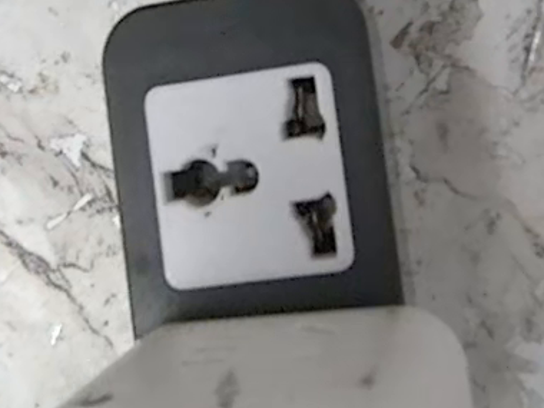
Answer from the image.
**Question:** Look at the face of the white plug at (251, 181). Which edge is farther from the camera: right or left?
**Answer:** Left.

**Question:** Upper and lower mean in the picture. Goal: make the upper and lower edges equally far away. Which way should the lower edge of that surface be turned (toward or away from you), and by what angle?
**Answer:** Turn it 4 degrees toward me.

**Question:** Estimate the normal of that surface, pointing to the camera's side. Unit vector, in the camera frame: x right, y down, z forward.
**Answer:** [-0.13, 0.10, -0.99]

